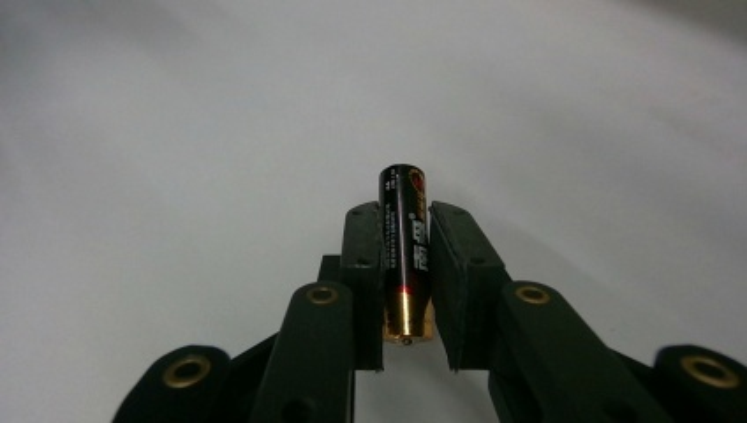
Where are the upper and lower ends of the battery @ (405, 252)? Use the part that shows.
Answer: (401, 164) and (410, 344)
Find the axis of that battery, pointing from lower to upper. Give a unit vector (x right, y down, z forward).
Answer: x=-0.01, y=-0.90, z=0.44
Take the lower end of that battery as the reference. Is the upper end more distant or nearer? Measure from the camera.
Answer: More distant
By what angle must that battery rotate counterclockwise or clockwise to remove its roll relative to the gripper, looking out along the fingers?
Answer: Turn it CW by 1°
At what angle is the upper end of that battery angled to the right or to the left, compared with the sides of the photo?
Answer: Left by 3°
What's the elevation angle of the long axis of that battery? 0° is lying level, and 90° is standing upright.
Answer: 2°
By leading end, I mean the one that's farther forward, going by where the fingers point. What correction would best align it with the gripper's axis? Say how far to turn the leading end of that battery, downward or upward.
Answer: Turn it down by 46°
